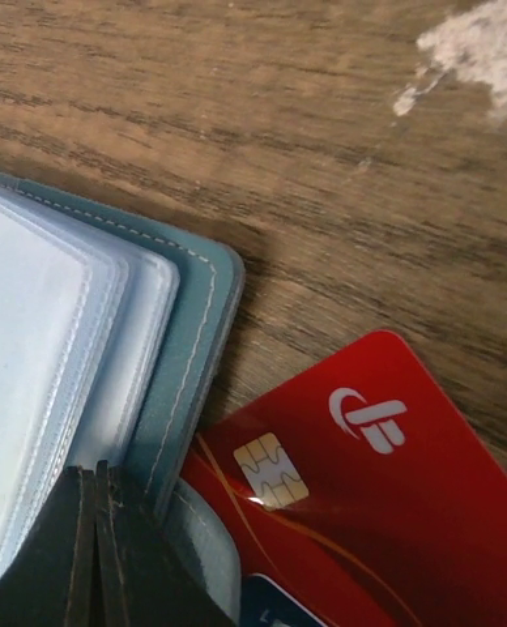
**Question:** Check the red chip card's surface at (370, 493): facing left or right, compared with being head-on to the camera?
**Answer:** left

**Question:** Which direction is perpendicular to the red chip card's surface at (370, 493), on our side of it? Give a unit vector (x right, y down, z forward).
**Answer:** x=-0.37, y=0.01, z=-0.93

